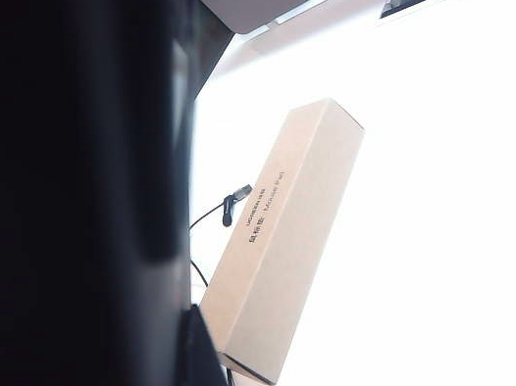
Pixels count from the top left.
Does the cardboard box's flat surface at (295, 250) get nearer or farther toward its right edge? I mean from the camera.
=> farther
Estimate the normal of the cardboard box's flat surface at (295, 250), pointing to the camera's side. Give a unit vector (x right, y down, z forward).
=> [0.62, -0.08, -0.78]
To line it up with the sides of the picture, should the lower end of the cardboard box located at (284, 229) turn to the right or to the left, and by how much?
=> turn it right by 22 degrees
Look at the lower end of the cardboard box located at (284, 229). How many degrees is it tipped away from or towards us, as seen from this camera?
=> towards by 22 degrees
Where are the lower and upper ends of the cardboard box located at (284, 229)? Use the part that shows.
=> (229, 368) and (335, 101)
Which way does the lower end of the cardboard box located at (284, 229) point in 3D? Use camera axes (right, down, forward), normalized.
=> [-0.38, 0.84, -0.39]
